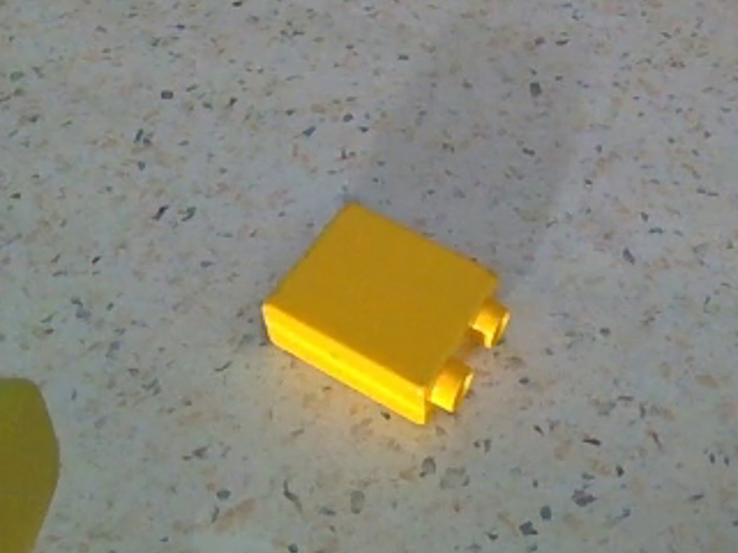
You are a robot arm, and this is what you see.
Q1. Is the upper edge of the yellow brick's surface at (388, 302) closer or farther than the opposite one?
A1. farther

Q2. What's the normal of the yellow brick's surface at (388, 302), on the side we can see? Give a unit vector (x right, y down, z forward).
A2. (-0.06, -0.53, -0.85)

